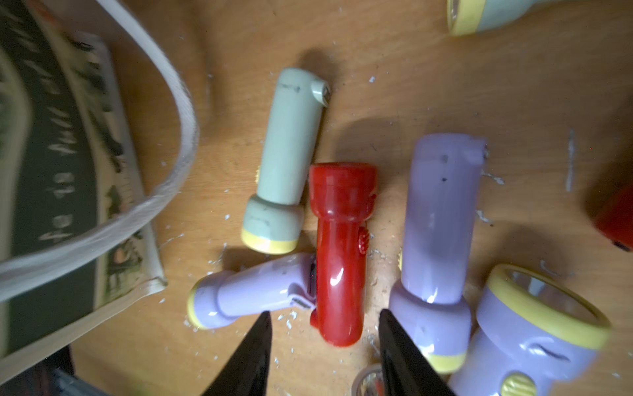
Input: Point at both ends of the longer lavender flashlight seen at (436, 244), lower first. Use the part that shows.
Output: (425, 367) and (446, 133)
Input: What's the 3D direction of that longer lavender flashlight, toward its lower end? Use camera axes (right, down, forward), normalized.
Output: x=-0.05, y=0.99, z=0.09
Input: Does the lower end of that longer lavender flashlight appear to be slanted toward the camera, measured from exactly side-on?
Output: Nope.
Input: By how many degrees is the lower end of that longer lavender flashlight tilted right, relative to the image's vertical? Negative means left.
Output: -5
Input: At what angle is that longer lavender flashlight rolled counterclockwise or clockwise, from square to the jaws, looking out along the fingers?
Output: 3° clockwise.
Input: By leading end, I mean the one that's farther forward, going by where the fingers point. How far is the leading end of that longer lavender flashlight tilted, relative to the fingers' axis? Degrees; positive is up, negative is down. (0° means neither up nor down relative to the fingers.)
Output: 68
